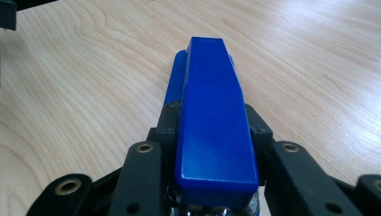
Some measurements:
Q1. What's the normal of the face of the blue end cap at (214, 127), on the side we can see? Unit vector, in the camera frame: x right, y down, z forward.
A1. x=0.02, y=-0.70, z=-0.71

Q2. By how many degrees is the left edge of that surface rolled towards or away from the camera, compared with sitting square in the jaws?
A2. 1 degree towards

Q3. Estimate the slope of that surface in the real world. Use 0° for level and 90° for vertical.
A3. 7 degrees

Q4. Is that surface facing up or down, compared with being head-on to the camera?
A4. up

